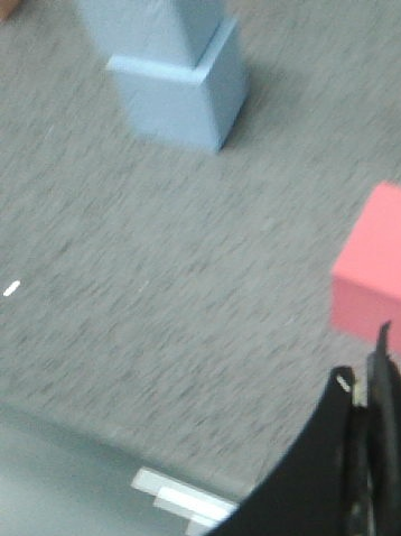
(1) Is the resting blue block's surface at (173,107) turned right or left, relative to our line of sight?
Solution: left
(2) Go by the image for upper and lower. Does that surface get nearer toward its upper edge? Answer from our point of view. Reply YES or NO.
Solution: YES
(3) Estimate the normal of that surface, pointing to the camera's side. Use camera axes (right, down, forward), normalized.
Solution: [-0.35, 0.82, -0.45]
